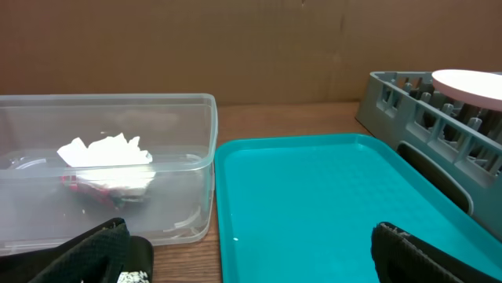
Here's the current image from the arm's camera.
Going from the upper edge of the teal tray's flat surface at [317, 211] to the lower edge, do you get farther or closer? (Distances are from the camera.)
Closer

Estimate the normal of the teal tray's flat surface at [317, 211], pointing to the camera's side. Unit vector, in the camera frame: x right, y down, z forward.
x=0.03, y=-0.85, z=-0.52

